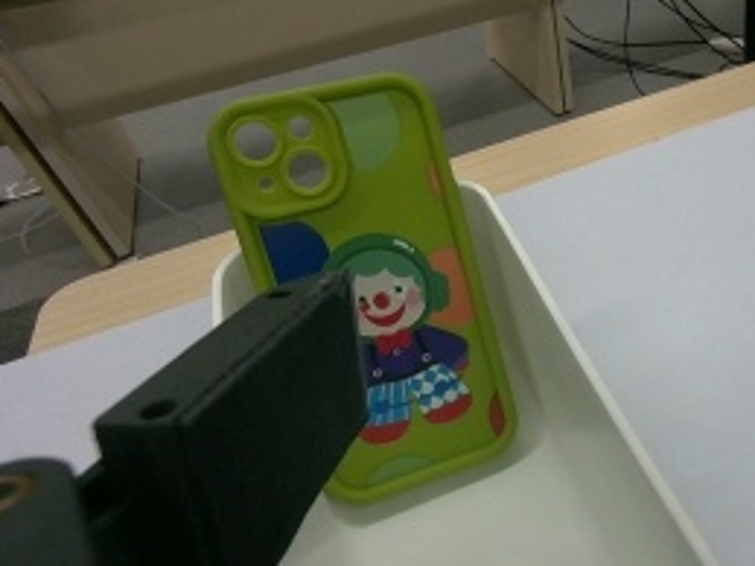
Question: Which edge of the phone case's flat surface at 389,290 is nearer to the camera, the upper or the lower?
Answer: upper

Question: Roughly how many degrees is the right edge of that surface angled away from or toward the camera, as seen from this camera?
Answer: 1 degree away

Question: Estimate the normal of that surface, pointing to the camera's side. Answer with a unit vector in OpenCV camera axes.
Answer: (0.00, 0.16, -0.99)

